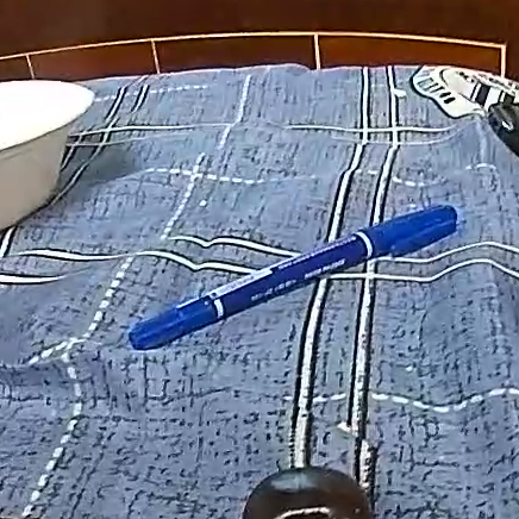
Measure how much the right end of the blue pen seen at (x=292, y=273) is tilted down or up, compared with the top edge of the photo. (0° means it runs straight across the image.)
Up by 21 degrees
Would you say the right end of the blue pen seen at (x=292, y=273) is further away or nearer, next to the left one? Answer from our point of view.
Further away
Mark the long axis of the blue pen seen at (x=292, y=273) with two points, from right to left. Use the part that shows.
(x=458, y=215) and (x=130, y=343)
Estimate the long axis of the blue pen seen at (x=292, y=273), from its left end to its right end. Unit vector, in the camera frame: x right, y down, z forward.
(0.82, -0.34, 0.46)
